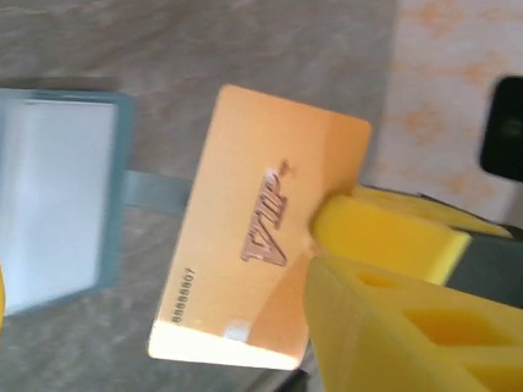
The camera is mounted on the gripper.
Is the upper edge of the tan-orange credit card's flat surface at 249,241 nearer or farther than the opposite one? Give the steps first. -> Normal (right, down, forward): x=0.45, y=0.29, z=-0.84
Result: Nearer.
